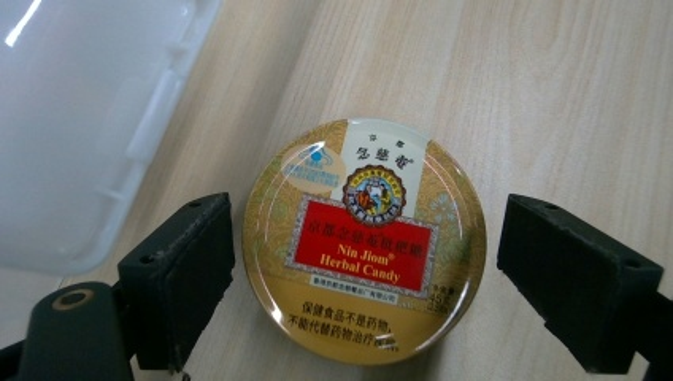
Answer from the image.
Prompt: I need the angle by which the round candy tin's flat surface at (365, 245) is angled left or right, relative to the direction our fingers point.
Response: right by 2°

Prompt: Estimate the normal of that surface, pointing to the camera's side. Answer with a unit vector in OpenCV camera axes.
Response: (0.04, -0.19, -0.98)

